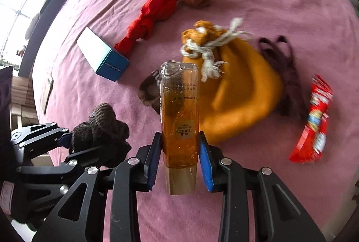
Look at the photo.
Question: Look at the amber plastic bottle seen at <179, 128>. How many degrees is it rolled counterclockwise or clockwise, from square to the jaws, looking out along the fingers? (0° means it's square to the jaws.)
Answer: 1 degree counterclockwise

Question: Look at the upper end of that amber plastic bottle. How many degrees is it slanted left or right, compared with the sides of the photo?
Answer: 1 degree left

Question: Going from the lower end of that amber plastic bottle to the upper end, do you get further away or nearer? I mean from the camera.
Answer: nearer

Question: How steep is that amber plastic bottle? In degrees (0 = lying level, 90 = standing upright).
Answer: 15 degrees

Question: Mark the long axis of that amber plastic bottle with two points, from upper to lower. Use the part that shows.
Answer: <178, 61> and <180, 194>

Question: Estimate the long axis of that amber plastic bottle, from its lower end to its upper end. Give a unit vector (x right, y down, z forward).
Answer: x=-0.02, y=-0.97, z=-0.26

